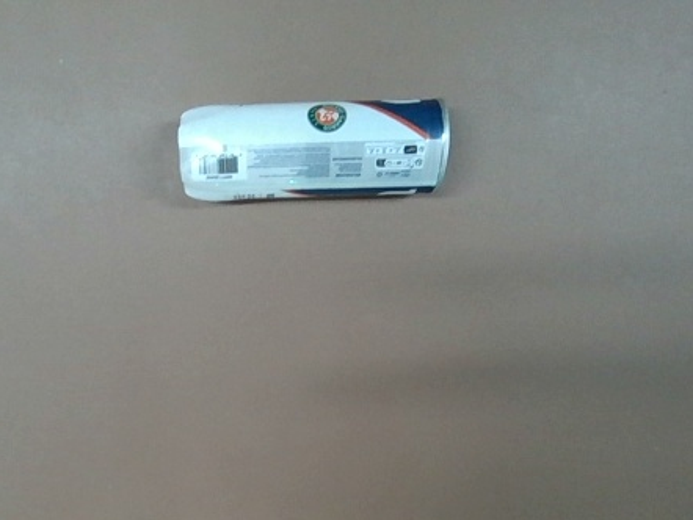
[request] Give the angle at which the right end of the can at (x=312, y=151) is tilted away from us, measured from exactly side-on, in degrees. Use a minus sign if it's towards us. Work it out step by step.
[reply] Ends: right (x=449, y=149); left (x=180, y=154)
Axis, left to right (right, down, forward): [0.99, 0.00, 0.11]
Result: 3
